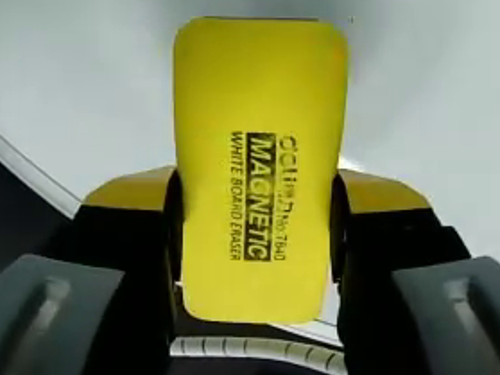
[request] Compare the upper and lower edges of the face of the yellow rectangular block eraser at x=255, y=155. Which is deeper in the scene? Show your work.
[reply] Normal (right, down, forward): [-0.01, 0.37, -0.93]
Result: Lower.
